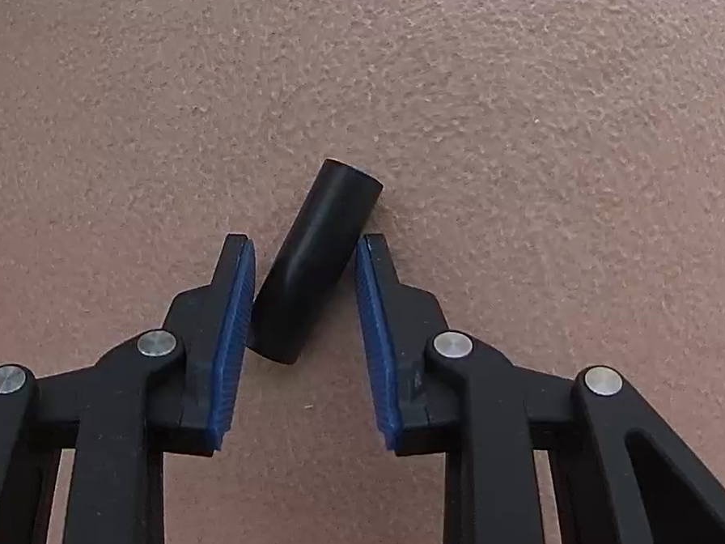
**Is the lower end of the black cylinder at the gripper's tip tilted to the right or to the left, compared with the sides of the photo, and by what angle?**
26 deg to the left

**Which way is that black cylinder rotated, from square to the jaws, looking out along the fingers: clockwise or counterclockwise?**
clockwise

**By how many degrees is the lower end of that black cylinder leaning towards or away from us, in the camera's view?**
6 deg away from us

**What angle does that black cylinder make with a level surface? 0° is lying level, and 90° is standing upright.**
3 deg

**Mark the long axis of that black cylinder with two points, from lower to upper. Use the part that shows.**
x=263, y=355 and x=355, y=168

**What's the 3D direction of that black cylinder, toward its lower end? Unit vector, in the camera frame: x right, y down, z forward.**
[-0.43, 0.90, 0.07]

